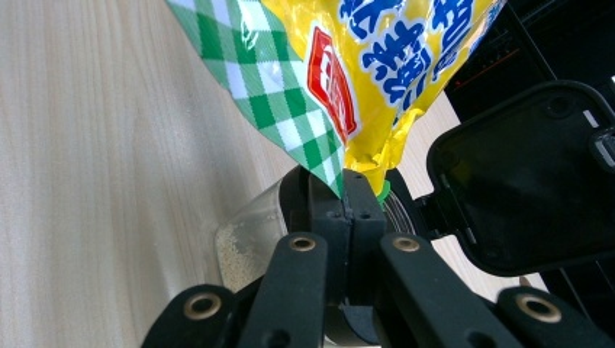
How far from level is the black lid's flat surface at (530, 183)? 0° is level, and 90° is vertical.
84°

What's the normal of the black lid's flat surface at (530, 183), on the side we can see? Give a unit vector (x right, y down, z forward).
(-0.66, -0.01, -0.76)

